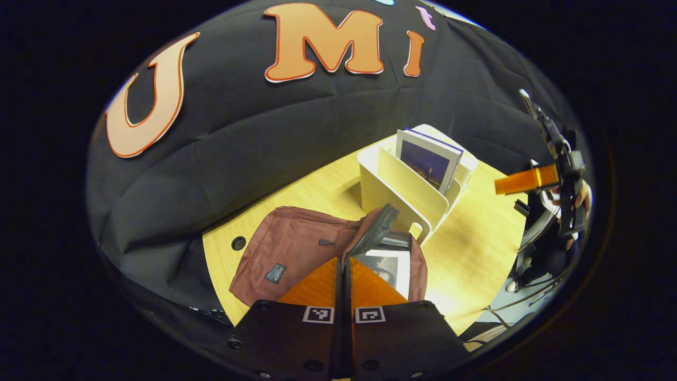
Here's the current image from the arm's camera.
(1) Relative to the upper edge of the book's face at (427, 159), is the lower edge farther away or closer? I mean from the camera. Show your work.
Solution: Normal (right, down, forward): (-0.81, 0.48, -0.35)
Result: farther away
